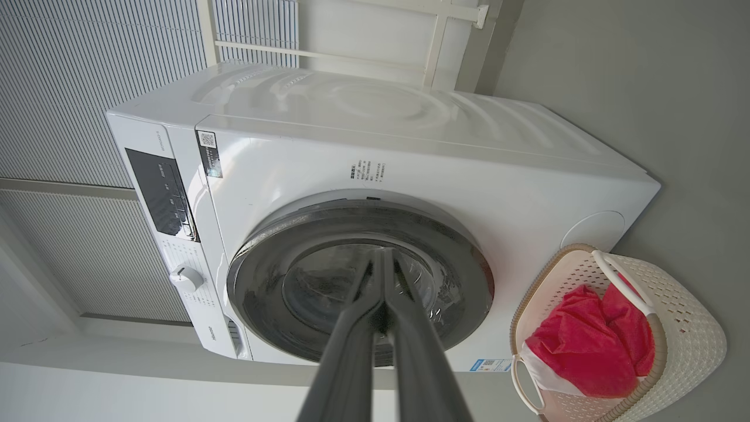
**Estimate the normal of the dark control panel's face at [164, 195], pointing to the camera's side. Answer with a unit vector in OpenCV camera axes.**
x=-0.13, y=0.52, z=-0.84

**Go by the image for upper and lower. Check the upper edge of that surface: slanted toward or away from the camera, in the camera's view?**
toward

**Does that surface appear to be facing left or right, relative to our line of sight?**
left

